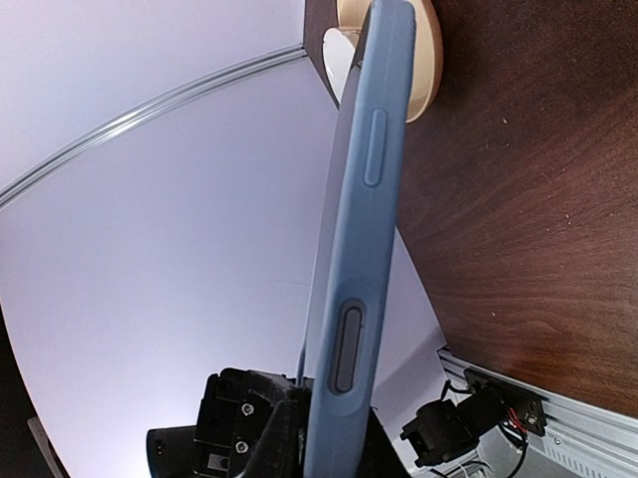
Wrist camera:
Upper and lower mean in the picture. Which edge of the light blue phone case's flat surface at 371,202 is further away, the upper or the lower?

The upper edge

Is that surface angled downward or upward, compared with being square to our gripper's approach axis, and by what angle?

33 deg upward

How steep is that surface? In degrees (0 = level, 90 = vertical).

84 deg

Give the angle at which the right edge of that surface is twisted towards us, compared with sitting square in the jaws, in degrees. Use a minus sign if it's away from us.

1

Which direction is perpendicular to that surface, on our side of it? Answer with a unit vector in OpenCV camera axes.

(-0.05, -0.16, -0.99)

